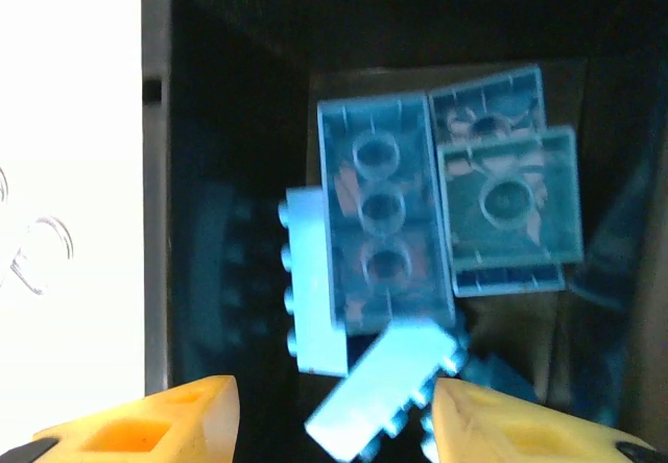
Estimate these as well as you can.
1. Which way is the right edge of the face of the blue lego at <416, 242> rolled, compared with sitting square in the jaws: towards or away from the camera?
Towards.
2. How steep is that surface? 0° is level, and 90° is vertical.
10°.
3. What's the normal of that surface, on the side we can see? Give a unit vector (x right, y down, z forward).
[-0.25, -0.03, -0.97]
